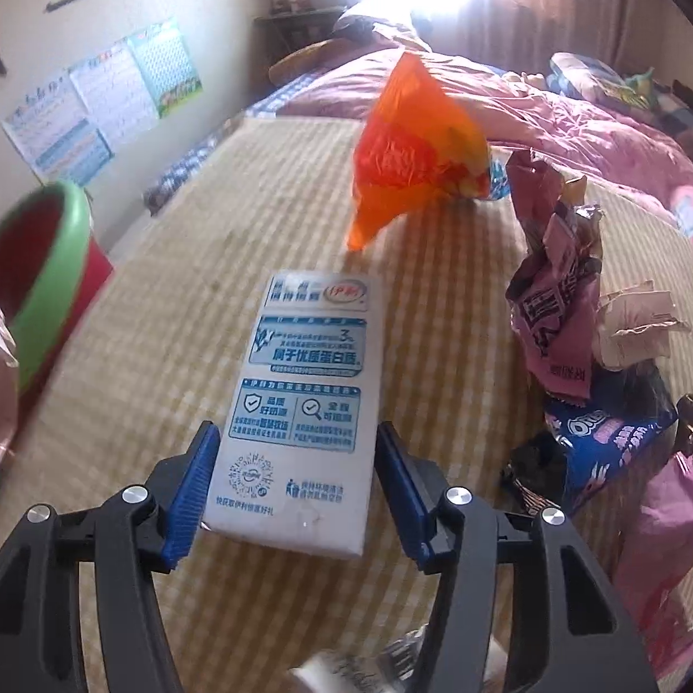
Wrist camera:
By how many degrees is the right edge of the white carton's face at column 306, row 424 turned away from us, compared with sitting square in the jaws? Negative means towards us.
-11
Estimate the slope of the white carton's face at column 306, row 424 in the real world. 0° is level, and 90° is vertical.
2 degrees
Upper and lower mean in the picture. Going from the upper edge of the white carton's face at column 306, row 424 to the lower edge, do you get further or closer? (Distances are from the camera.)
closer
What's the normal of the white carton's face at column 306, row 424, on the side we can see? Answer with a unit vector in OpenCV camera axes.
[-0.05, -0.50, -0.87]
